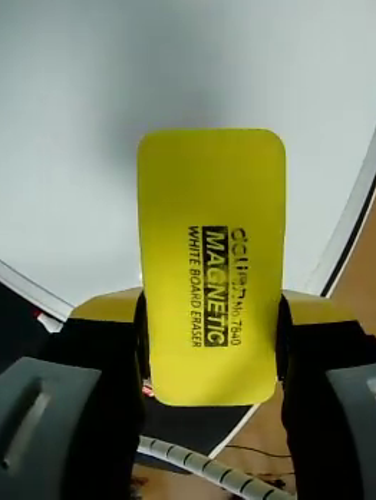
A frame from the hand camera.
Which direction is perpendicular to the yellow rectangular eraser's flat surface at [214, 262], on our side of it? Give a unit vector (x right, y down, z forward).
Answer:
(-0.05, 0.23, -0.97)
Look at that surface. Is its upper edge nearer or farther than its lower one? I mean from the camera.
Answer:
nearer
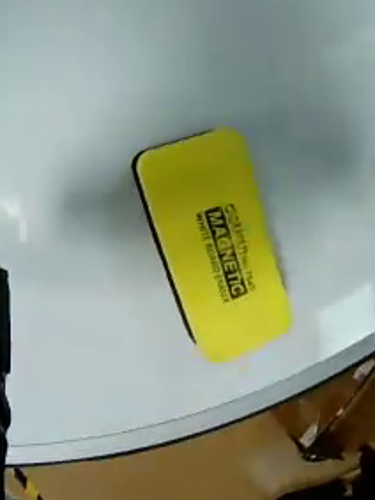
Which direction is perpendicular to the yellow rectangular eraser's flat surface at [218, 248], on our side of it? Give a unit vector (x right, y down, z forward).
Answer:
(0.23, 0.22, -0.95)
